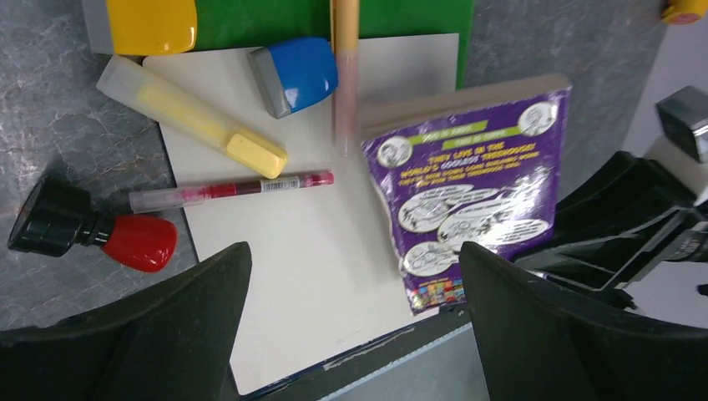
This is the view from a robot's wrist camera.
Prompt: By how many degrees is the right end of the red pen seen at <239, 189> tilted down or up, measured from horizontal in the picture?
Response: 7° up

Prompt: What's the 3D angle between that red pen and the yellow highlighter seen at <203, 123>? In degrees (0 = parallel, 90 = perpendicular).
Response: 34°

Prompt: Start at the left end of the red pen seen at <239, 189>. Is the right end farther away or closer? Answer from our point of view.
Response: farther away

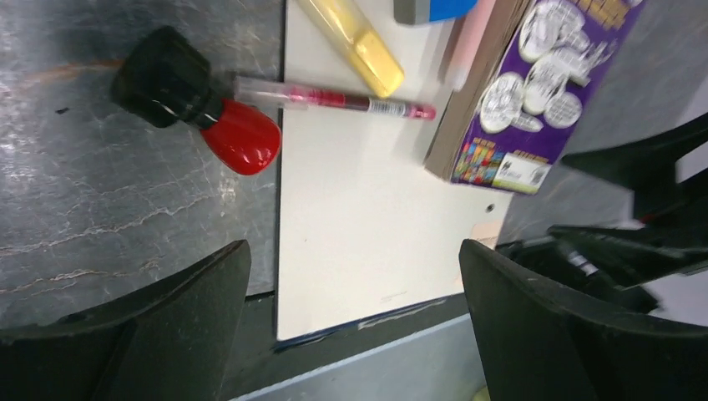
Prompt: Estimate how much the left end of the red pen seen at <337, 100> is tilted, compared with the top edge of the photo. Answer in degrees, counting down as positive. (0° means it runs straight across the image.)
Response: -7

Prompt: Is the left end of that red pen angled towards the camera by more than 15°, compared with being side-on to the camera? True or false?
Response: true

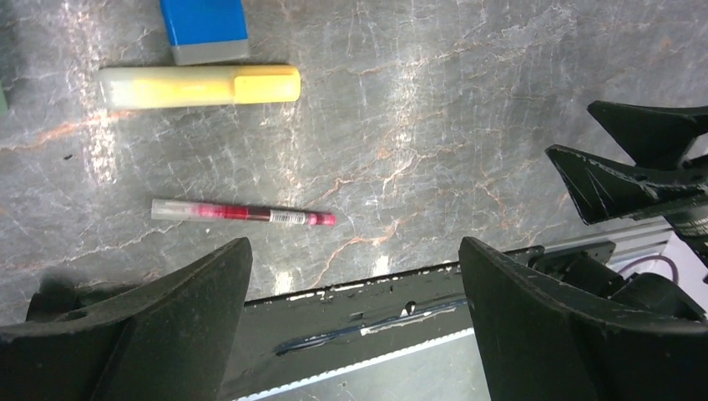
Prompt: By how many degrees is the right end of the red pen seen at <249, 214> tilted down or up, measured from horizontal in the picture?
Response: 3° down

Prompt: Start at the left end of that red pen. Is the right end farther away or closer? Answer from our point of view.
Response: farther away

